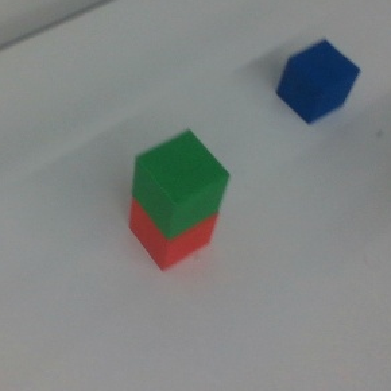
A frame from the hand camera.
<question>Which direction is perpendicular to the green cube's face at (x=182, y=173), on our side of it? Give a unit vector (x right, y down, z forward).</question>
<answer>[0.13, -0.49, -0.86]</answer>
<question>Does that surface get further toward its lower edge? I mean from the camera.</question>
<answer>Nope.</answer>
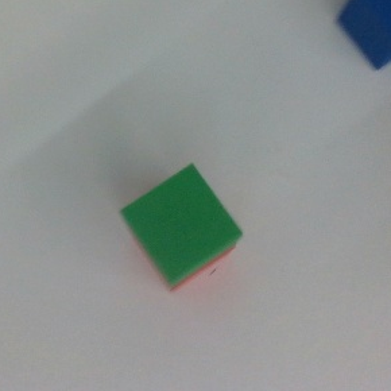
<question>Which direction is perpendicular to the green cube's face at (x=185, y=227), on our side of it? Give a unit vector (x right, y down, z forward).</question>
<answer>[0.00, -0.11, -0.99]</answer>
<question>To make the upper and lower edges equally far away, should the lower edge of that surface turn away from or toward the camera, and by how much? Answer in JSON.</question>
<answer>{"turn": "away", "degrees": 3}</answer>
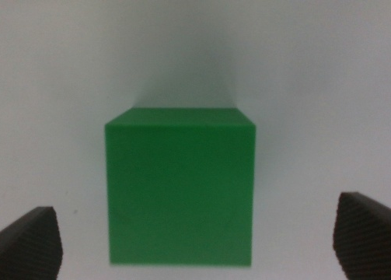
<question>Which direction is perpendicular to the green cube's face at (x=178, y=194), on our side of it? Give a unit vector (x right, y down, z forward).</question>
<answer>[0.04, 0.16, -0.99]</answer>
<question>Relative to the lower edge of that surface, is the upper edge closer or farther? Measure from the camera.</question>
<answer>Closer.</answer>
